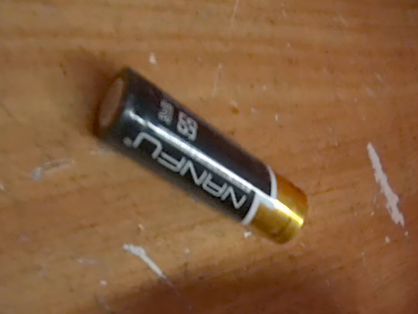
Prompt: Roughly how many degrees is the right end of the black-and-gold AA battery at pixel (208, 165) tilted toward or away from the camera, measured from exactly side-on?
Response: away from the camera by 26 deg

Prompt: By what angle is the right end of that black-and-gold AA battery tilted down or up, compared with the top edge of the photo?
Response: down by 34 deg

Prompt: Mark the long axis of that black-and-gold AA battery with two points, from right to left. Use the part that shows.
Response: (301, 227) and (104, 95)

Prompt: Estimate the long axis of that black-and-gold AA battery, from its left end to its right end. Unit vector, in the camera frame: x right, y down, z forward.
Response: [0.79, 0.46, 0.42]

